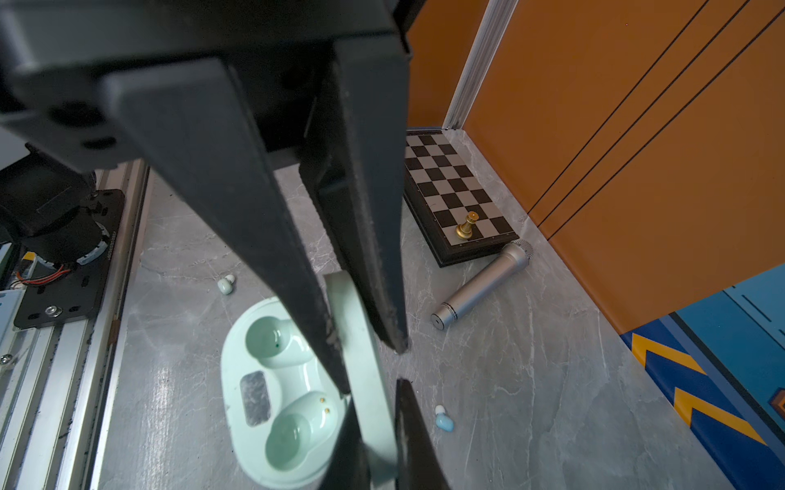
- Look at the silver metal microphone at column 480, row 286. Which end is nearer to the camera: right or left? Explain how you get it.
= Ends: right column 529, row 244; left column 434, row 326
Axis, left to right (right, down, forward): [0.76, -0.43, 0.48]
Result: left
